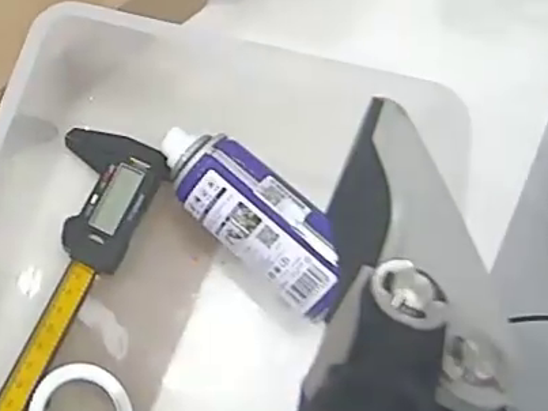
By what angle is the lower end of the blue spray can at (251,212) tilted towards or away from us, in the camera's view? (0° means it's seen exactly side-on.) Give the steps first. Ends: lower (341,303); upper (170,130)
Axis, upper to lower (right, down, forward): [0.70, 0.71, -0.10]
Result: 7° towards
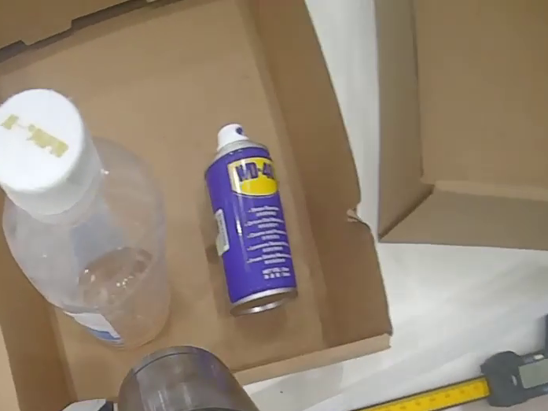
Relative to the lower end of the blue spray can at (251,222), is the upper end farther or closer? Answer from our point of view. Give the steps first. Ends: upper (231,123); lower (267,309)
Axis, lower to upper (right, down, forward): [-0.24, -0.89, 0.39]
Result: farther
